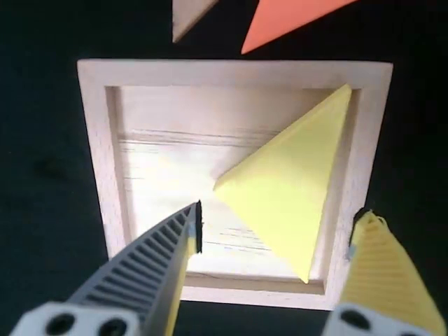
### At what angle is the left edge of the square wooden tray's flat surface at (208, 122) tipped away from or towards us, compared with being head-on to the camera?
8 degrees away.

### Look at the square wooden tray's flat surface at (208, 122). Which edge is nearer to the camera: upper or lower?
Upper.

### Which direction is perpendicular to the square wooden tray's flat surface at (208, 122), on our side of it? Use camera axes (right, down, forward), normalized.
(-0.09, 0.39, -0.92)

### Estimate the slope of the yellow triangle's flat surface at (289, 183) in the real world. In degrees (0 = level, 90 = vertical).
0 degrees.

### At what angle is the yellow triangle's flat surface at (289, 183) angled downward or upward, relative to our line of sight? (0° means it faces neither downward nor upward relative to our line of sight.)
26 degrees down.

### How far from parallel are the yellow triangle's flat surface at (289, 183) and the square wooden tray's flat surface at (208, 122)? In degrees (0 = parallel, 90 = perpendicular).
0 degrees.

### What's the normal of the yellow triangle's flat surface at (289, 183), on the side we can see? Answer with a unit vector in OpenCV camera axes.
(-0.10, 0.39, -0.92)

